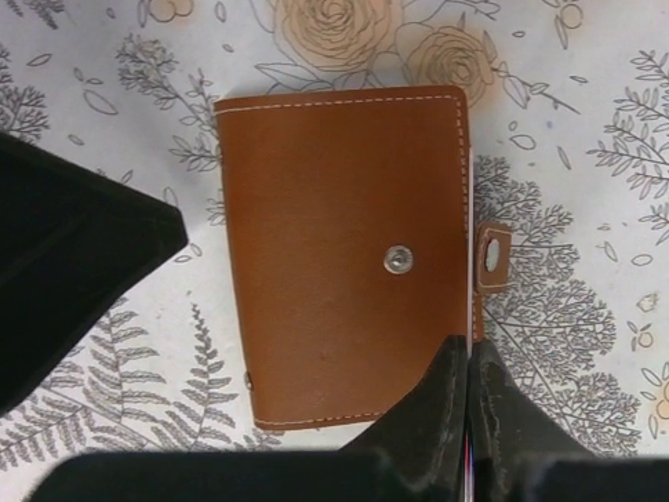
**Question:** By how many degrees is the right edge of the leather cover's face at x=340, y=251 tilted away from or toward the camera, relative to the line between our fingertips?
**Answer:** 7 degrees away

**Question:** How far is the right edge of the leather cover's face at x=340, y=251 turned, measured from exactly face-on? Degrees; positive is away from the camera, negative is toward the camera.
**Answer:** -6

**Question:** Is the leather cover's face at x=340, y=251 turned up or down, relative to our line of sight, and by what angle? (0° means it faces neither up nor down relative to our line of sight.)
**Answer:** 6 degrees down

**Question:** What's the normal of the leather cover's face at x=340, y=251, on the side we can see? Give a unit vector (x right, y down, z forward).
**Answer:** [-0.11, 0.11, -0.99]

